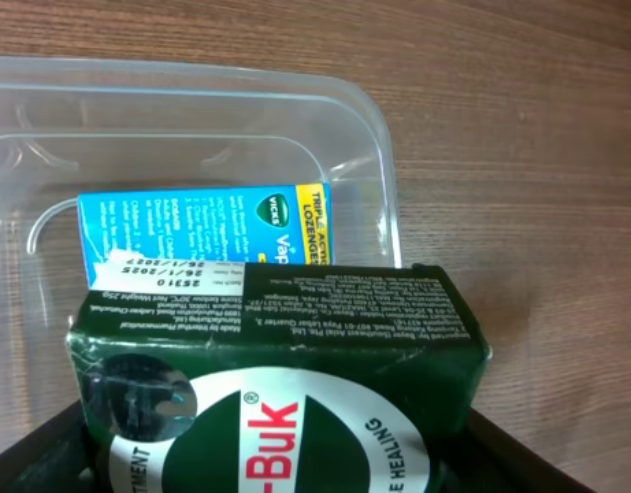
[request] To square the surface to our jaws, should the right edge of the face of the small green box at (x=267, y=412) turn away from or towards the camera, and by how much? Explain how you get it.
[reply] Normal (right, down, forward): (0.10, 0.39, -0.92)
Line between the fingertips: (1.00, 0.01, 0.09)
Result: turn it towards the camera by 1°
